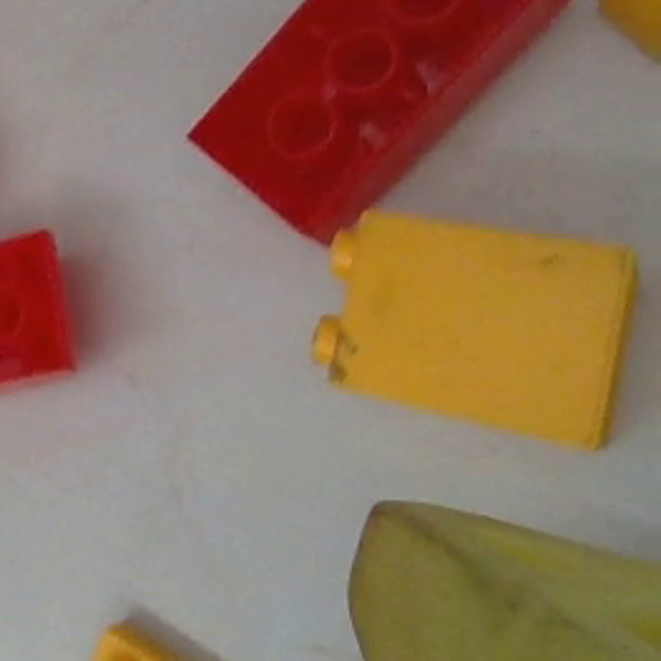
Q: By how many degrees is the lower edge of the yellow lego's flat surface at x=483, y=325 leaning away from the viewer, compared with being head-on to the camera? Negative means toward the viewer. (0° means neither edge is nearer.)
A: -4
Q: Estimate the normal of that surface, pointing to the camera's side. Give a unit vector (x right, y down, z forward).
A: [-0.24, -0.05, -0.97]
